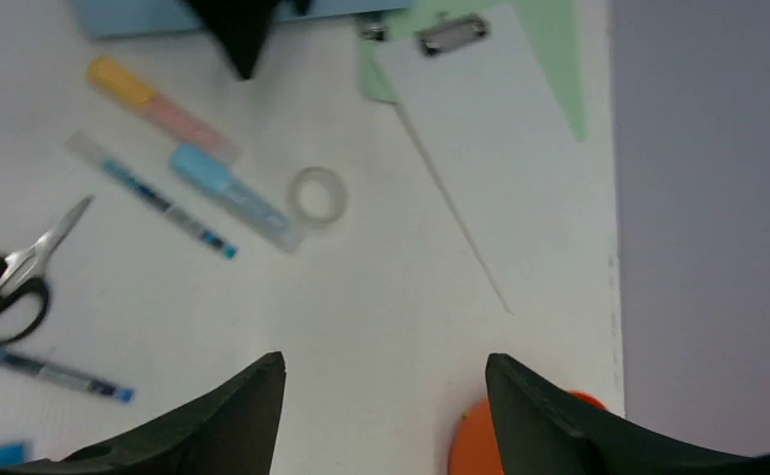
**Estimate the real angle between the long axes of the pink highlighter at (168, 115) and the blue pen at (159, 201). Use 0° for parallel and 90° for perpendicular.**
10°

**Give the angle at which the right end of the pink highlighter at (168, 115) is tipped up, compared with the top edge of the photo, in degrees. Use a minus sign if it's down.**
-33

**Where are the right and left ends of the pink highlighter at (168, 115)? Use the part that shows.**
(235, 158) and (90, 64)

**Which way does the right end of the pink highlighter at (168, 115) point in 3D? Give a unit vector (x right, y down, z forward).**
[0.79, 0.51, 0.34]

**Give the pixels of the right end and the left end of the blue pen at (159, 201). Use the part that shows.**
(233, 257) and (71, 136)

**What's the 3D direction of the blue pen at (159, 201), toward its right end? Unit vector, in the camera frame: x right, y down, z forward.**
[0.74, 0.63, 0.23]

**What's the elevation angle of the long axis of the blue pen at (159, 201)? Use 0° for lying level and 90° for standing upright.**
0°

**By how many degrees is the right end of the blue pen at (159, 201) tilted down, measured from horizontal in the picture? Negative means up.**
37

